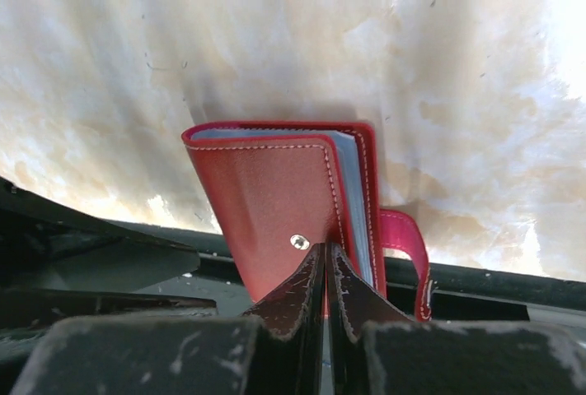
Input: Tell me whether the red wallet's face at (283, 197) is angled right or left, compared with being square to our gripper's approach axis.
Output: left
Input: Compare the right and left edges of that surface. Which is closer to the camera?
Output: the right edge
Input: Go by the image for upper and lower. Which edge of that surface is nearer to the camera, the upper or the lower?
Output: the upper edge
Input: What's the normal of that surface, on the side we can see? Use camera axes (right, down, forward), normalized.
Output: [-0.37, 0.55, -0.74]
